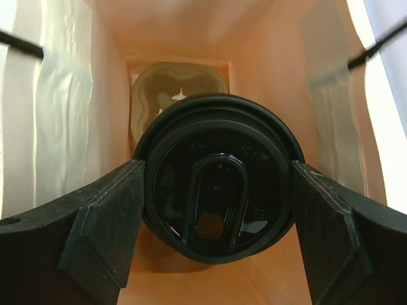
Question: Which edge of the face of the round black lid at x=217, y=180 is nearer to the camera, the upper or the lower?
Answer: Upper.

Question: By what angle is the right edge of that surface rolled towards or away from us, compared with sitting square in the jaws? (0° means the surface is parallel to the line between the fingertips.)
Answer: 0°.

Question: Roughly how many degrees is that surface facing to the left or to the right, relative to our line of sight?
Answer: 0°.

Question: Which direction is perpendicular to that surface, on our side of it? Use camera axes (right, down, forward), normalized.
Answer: [-0.05, 0.28, -0.96]

